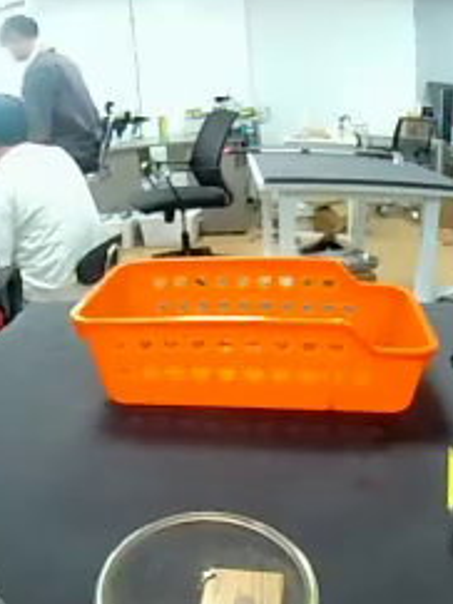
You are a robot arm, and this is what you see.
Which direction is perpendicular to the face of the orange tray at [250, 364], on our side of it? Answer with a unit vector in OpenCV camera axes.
(-0.12, 0.51, -0.85)
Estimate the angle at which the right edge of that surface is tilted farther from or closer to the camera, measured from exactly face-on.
closer to the camera by 7°
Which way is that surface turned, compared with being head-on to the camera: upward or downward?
downward
